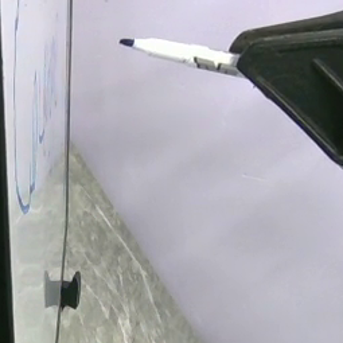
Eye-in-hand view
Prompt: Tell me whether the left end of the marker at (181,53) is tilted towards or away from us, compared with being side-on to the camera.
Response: towards

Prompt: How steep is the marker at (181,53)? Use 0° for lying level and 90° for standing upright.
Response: 36 degrees

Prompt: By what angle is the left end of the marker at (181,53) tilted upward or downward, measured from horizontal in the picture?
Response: up by 12 degrees

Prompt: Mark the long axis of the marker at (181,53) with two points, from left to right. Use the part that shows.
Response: (120,40) and (244,67)

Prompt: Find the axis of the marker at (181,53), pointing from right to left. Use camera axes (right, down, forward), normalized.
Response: x=-0.95, y=-0.23, z=-0.22

